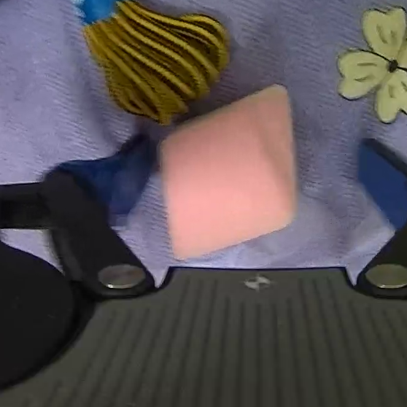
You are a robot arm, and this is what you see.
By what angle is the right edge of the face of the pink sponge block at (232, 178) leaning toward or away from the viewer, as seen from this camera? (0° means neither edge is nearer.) 0°
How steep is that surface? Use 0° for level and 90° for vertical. 2°
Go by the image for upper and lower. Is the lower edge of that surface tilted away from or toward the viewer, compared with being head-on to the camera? Away from the viewer
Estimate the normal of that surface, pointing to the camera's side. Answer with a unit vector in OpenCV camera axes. [-0.05, 0.35, -0.94]
